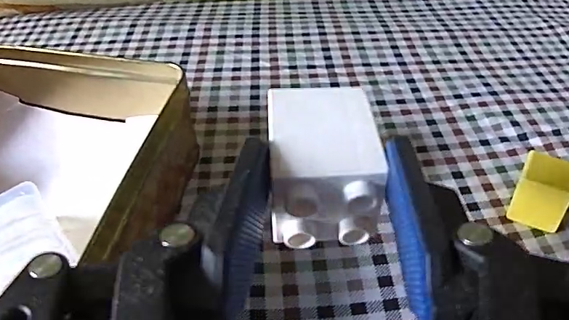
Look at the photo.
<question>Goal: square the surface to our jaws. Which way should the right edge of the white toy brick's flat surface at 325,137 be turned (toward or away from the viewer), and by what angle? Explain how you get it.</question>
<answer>Normal (right, down, forward): (-0.03, -0.66, -0.75)
Line between the fingertips: (1.00, 0.02, -0.08)
Result: Turn it 1 deg toward the viewer.</answer>
